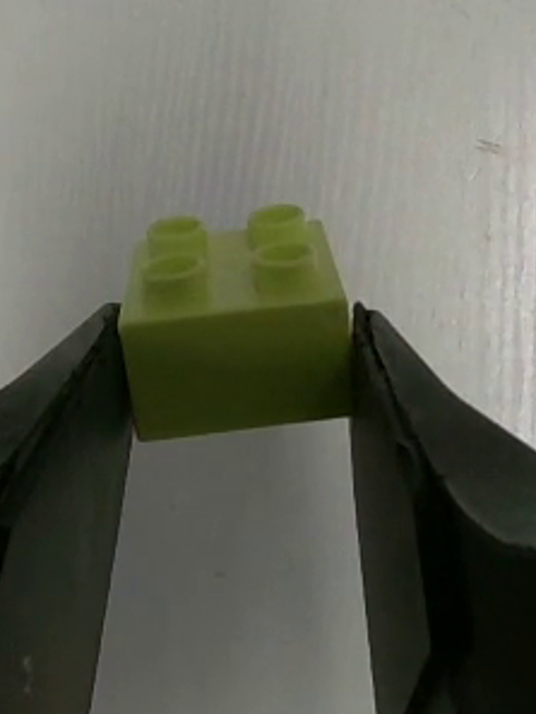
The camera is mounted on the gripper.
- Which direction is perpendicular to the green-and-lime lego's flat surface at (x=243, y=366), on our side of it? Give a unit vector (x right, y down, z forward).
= [0.06, 0.50, -0.86]
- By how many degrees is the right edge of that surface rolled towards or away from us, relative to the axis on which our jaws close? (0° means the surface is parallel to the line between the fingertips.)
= Away by 5 degrees
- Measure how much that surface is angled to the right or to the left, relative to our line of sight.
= Right by 3 degrees
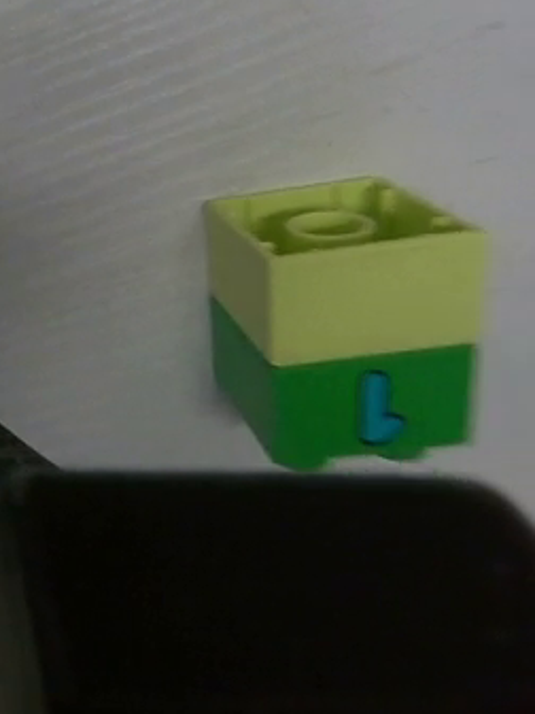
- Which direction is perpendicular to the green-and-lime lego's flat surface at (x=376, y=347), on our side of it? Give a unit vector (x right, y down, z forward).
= [0.33, 0.45, -0.83]
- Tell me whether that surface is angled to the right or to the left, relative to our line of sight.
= Right
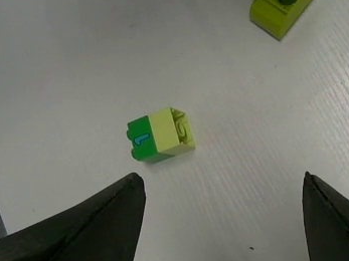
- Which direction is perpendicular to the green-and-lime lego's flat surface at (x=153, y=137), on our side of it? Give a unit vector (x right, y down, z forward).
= [-0.43, -0.13, -0.90]
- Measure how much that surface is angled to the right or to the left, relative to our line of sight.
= Left by 28 degrees
